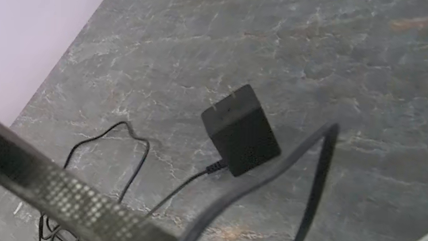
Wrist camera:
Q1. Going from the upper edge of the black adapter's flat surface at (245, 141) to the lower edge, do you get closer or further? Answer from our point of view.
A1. further

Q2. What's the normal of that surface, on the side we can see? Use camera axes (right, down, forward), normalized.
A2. x=0.28, y=0.60, z=-0.75

